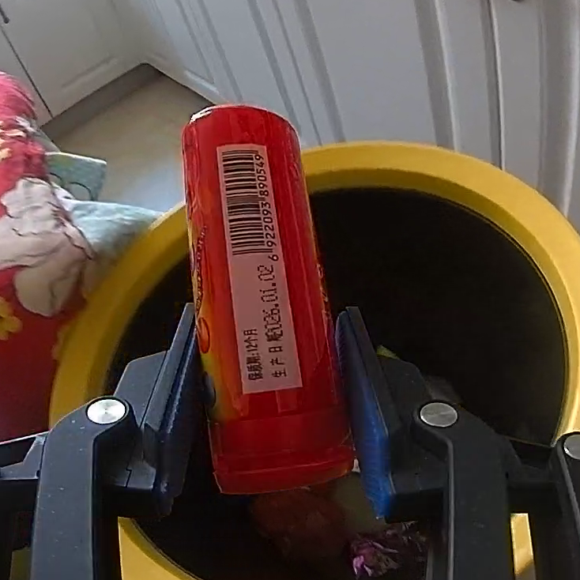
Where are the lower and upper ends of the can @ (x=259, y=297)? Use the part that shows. (x=289, y=489) and (x=232, y=104)
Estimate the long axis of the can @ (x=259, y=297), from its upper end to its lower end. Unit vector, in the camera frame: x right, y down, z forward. [0.16, 0.96, -0.21]
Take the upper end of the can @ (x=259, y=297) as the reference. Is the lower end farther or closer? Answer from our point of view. closer
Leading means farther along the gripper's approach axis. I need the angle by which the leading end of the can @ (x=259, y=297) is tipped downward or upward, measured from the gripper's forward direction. 52 degrees up
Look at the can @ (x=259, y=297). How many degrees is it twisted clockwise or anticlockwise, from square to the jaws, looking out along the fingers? 11 degrees anticlockwise
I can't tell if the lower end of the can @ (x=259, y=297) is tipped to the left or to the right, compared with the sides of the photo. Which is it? right
